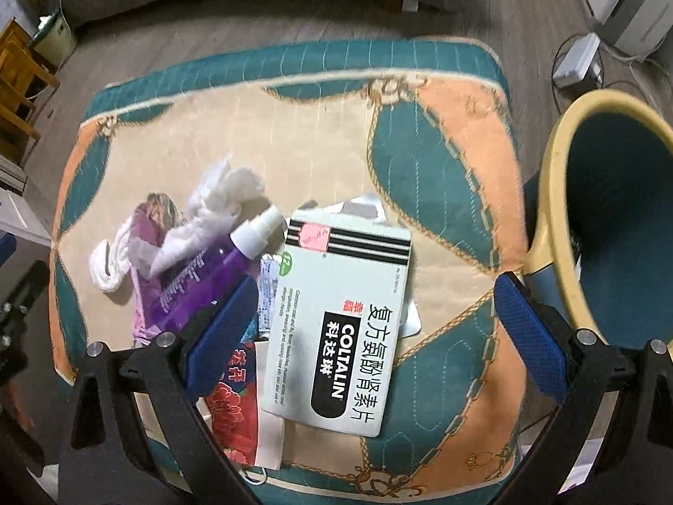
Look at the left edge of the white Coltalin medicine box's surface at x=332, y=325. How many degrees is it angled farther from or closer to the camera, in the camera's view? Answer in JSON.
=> {"direction": "farther", "degrees": 7}
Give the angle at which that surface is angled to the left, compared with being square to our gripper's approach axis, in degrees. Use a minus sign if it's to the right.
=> -1
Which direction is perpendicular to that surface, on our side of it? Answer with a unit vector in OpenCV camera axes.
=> x=-0.11, y=-0.12, z=-0.99
